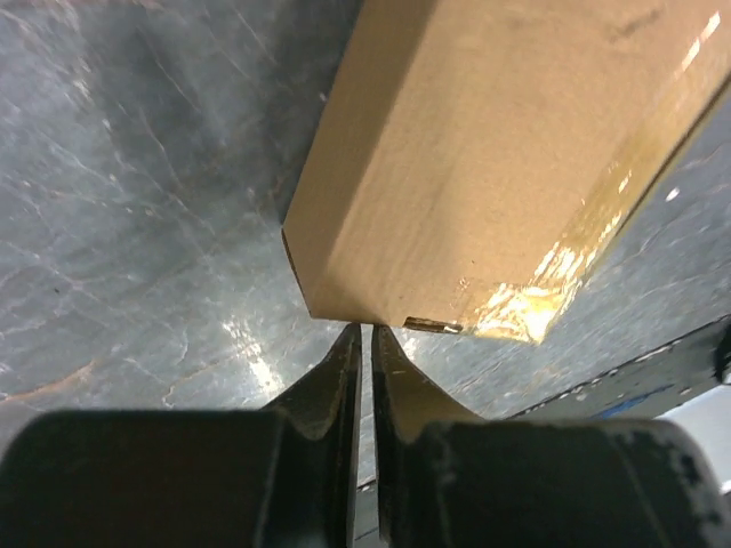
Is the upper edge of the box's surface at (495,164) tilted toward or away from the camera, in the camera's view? toward the camera
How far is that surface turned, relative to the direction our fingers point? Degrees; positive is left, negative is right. -17
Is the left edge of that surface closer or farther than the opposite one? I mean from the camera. closer
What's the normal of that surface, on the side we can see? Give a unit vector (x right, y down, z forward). [0.28, 0.56, -0.78]
